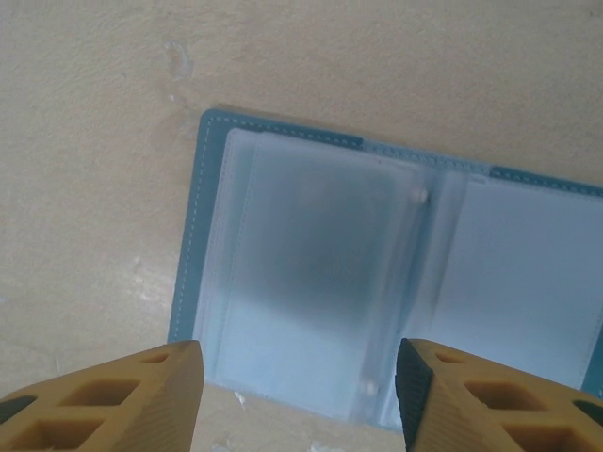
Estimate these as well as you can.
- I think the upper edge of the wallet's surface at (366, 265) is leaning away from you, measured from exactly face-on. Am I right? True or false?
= False.
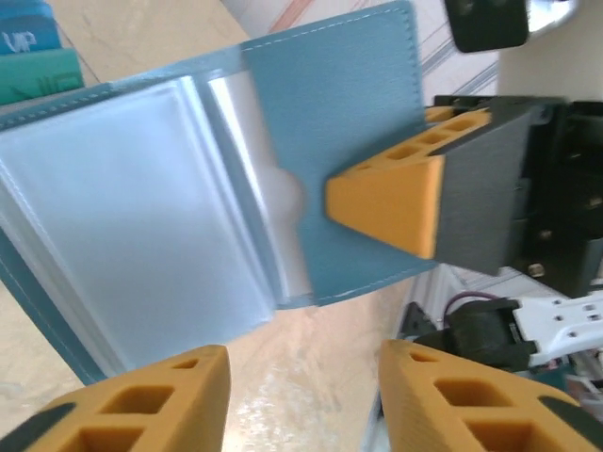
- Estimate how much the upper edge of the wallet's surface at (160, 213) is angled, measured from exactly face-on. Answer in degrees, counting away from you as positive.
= -13
